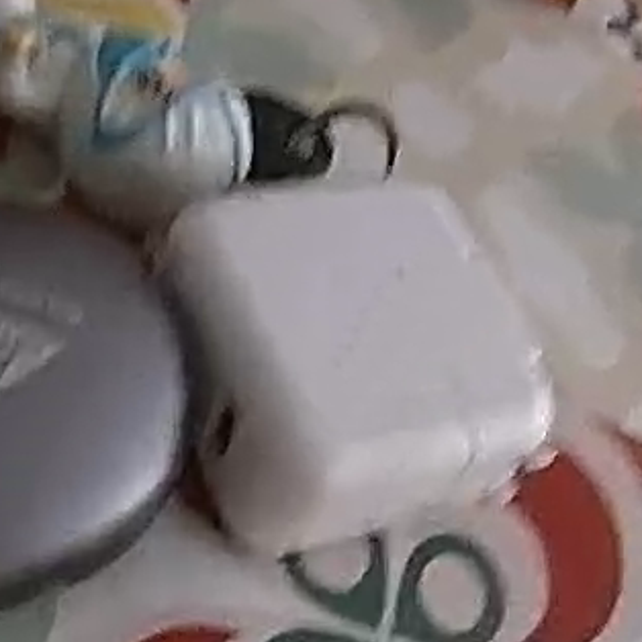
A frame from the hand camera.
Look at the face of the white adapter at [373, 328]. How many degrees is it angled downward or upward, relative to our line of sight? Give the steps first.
Normal (right, down, forward): x=0.33, y=-0.52, z=-0.78
Result: 34 degrees upward.
